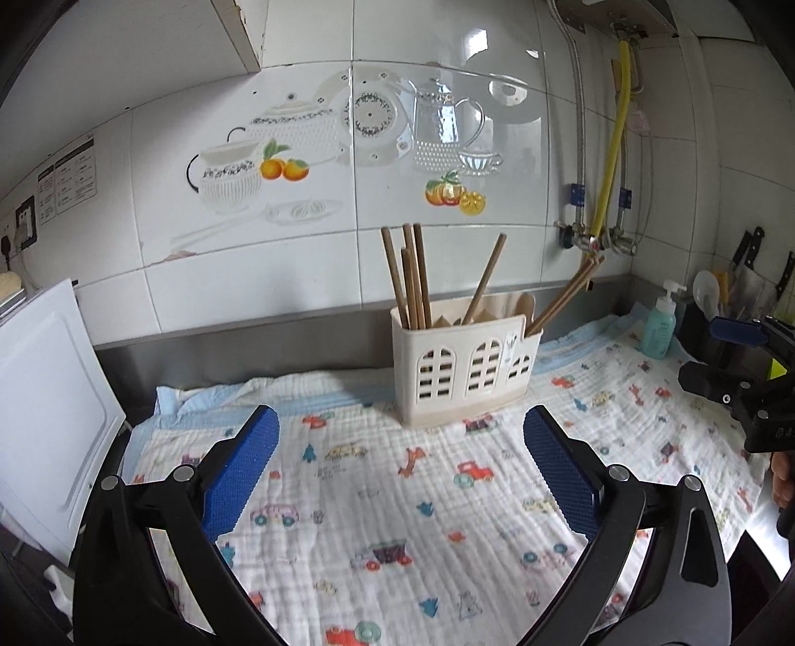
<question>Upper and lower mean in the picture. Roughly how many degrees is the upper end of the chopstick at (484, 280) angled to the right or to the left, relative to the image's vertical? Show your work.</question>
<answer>Ends: upper (504, 233); lower (464, 326)
Result: 23 degrees right</answer>
